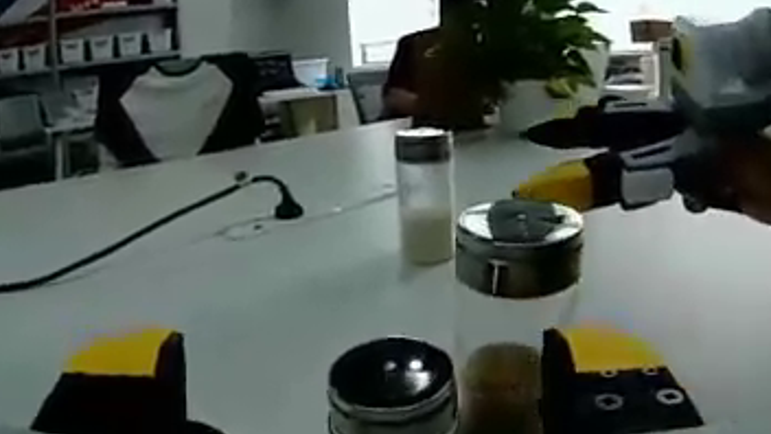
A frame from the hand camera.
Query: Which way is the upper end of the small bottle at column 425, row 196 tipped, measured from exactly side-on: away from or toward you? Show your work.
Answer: Ends: upper column 420, row 127; lower column 428, row 264
Axis, lower to upper (right, down, forward): (-0.08, -0.94, -0.34)
Result: Toward me.
